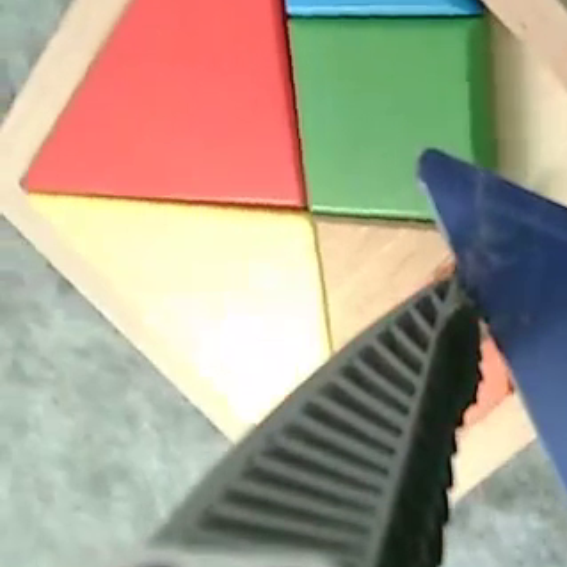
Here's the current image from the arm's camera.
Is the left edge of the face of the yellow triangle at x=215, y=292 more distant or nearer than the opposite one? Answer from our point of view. more distant
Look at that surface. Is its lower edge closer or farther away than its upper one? farther away
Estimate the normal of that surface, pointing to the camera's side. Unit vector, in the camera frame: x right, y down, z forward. (-0.54, 0.41, -0.73)
